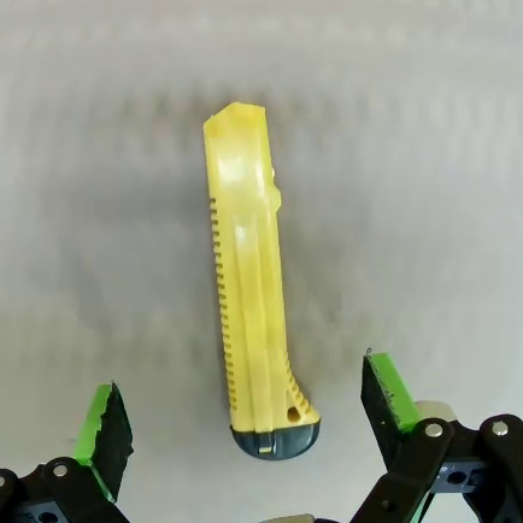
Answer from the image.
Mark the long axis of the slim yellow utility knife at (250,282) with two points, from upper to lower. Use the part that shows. (230,103) and (265,461)
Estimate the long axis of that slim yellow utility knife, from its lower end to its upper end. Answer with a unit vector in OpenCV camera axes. (-0.09, -0.97, -0.22)
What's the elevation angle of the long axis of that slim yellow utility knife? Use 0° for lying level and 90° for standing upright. 5 degrees
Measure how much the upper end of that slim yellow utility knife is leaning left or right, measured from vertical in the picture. 6 degrees left
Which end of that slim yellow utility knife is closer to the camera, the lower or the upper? Upper
